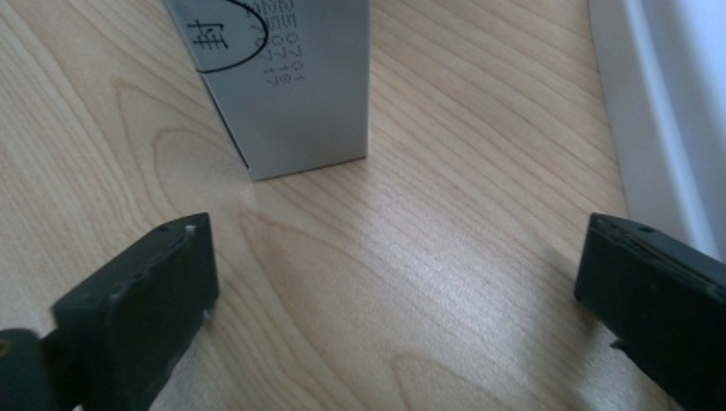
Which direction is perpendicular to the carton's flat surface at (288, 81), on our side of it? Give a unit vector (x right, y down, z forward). (0.24, 0.87, -0.42)
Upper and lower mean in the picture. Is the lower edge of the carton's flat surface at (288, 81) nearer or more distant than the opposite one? More distant
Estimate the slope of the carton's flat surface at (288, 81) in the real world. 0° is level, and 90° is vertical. 90°
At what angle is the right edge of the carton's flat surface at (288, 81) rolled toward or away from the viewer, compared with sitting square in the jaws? 14° away
